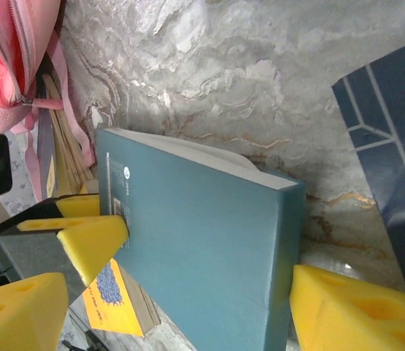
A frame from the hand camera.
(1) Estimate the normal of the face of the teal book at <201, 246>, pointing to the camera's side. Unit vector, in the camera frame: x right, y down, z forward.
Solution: [-0.77, 0.16, -0.62]
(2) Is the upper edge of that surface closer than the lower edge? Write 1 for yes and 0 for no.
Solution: 1
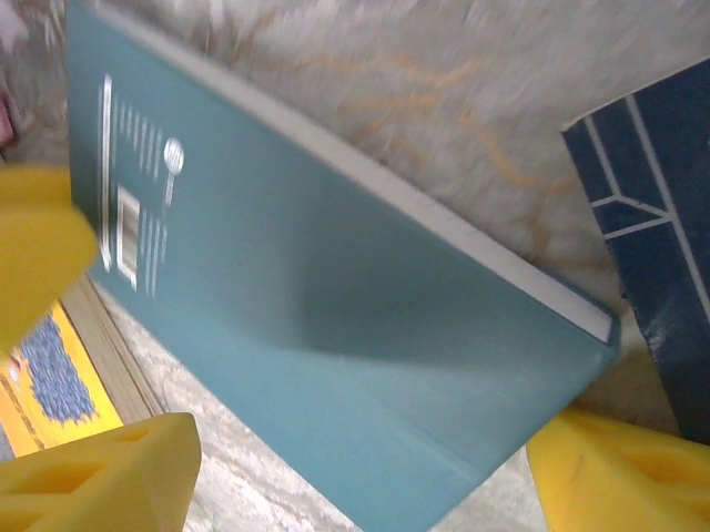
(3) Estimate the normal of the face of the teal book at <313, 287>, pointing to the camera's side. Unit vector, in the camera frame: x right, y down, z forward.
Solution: [-0.52, 0.33, -0.79]
